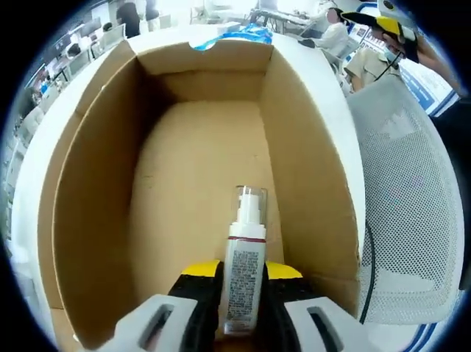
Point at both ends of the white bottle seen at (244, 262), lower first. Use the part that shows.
(234, 335) and (253, 187)
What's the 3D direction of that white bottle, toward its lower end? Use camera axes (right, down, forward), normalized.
(-0.15, 0.80, -0.58)
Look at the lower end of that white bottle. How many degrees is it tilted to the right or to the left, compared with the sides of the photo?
to the left by 7 deg
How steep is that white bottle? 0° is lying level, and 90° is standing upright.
11 deg
